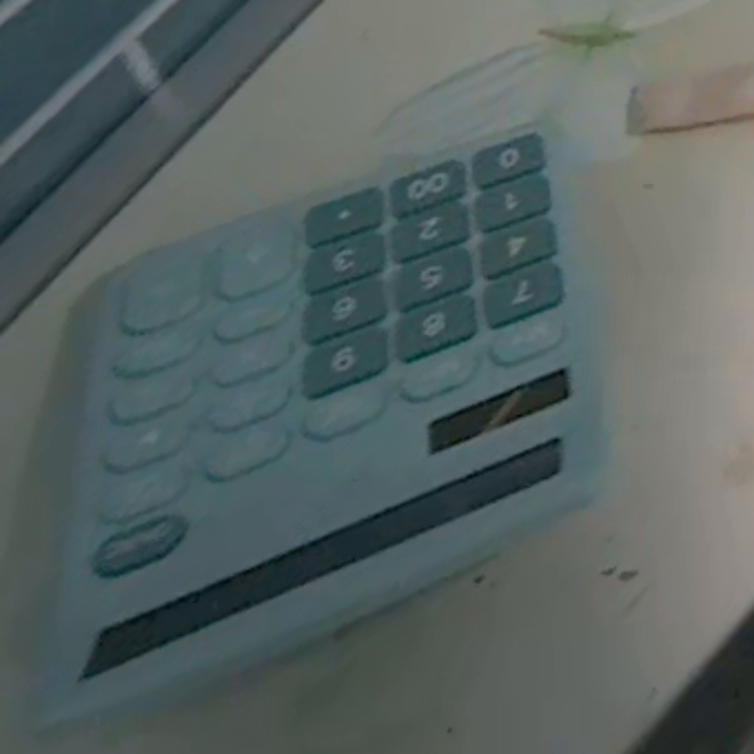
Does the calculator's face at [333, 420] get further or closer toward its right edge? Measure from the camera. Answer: closer
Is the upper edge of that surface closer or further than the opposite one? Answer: further
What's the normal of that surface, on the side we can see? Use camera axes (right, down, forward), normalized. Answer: [-0.29, -0.59, -0.75]
